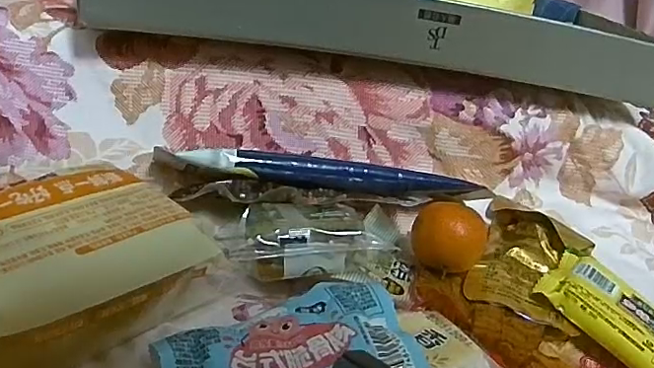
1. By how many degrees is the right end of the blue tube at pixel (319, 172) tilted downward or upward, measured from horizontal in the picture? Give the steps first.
Ends: right (483, 192); left (154, 153)
Result: 7 degrees downward
